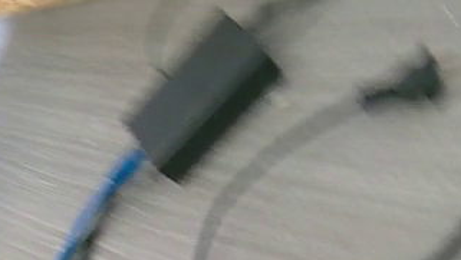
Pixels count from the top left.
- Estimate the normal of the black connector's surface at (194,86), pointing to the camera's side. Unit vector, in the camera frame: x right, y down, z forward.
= [-0.51, -0.46, -0.73]
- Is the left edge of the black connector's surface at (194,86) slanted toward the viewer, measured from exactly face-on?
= no
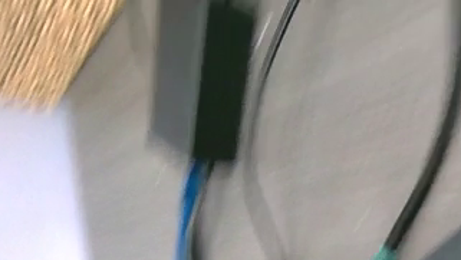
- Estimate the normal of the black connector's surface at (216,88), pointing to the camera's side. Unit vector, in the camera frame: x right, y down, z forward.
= [0.46, 0.26, -0.85]
